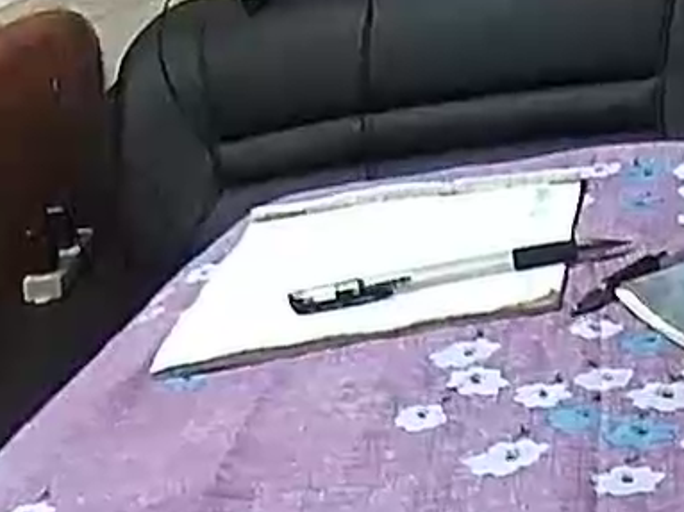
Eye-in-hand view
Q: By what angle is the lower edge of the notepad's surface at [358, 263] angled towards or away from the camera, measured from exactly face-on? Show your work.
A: Normal (right, down, forward): [-0.20, -0.91, -0.36]
Result: 68 degrees towards
